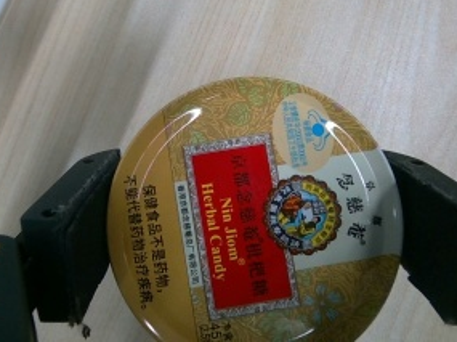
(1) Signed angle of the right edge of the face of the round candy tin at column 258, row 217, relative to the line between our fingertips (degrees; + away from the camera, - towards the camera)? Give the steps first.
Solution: Normal (right, down, forward): [0.03, -0.01, -1.00]
Line between the fingertips: [1.00, 0.00, 0.03]
Result: 0
